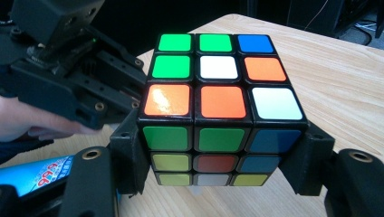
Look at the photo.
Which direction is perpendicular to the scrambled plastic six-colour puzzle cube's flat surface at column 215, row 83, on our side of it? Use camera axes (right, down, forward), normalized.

x=0.02, y=-0.58, z=-0.81

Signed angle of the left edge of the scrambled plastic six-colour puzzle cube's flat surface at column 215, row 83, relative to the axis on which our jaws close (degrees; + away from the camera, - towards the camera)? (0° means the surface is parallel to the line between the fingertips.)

-1

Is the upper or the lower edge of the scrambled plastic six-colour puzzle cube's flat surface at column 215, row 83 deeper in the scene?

Upper

